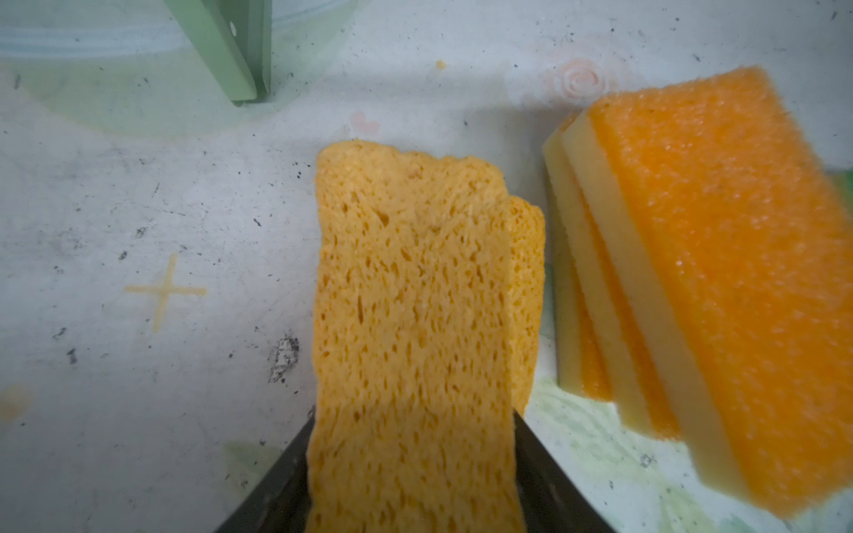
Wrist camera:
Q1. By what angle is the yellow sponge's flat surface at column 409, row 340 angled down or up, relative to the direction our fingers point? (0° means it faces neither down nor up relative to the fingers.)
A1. Up by 43 degrees.

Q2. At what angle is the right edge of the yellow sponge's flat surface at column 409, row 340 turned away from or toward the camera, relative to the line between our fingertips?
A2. Away by 2 degrees.

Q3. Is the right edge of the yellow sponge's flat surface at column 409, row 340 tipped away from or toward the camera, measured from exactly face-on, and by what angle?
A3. Away by 1 degree.

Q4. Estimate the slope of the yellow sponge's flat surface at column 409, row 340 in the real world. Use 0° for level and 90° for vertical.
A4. 3 degrees.

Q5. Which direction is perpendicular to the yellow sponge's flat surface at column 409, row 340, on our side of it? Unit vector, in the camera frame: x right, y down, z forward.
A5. (0.07, -0.26, -0.96)

